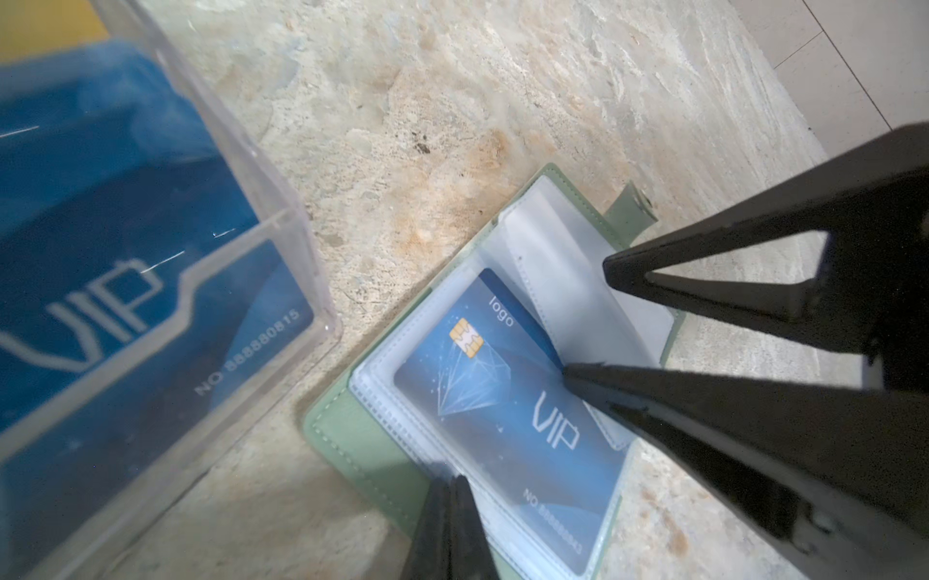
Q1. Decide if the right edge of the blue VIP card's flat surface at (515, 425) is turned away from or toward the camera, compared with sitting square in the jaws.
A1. away from the camera

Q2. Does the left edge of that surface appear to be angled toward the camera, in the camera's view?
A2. yes

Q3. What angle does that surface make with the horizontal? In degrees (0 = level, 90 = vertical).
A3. 1°

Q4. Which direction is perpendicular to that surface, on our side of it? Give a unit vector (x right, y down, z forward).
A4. x=0.45, y=-0.34, z=-0.83

